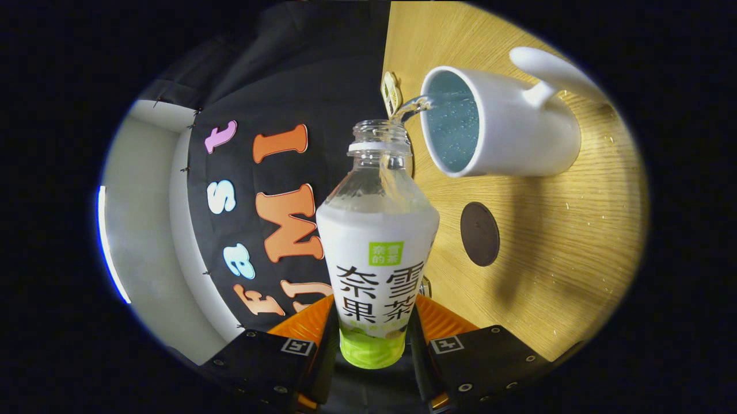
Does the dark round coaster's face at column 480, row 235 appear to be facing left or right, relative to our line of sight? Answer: left
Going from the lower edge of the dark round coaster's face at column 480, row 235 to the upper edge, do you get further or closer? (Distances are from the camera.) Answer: closer
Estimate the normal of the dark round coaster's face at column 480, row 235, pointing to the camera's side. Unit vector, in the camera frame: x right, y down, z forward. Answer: [-0.97, 0.23, -0.12]
